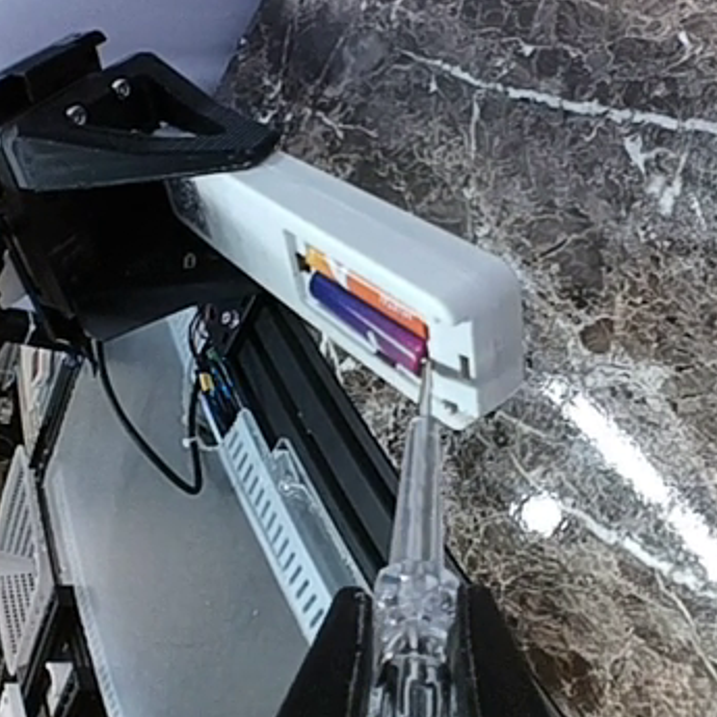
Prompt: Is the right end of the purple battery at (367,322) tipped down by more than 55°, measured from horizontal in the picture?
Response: no

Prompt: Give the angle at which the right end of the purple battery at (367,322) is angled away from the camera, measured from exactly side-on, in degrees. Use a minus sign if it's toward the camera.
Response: -41

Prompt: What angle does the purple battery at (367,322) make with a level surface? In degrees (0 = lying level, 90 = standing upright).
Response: 8°

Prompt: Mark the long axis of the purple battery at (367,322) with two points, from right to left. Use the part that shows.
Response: (426,364) and (309,280)

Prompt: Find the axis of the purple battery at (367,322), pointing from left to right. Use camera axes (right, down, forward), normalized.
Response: [0.60, 0.47, -0.64]

